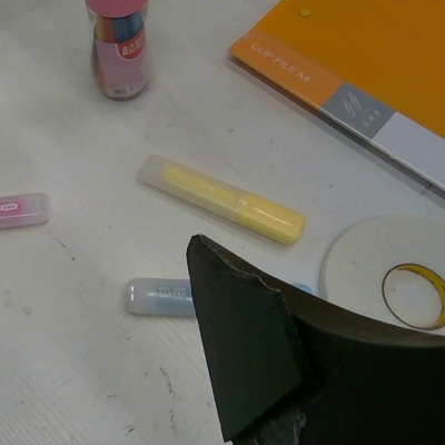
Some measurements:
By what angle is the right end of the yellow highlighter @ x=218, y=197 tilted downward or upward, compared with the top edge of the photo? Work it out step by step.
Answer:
Ends: right x=301, y=234; left x=142, y=164
Result: Down by 24°
